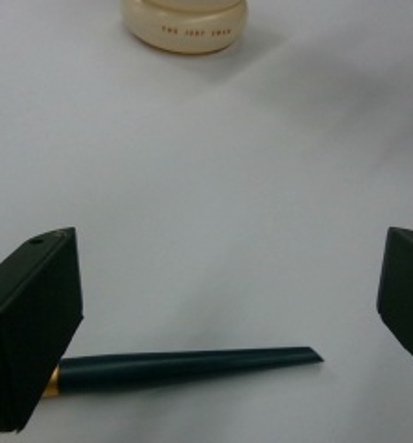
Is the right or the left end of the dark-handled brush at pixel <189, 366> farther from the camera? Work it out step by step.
Ends: left <54, 378>; right <320, 354>
Axis, right to left (right, down, forward): [-0.98, 0.02, -0.22]
Result: the right end
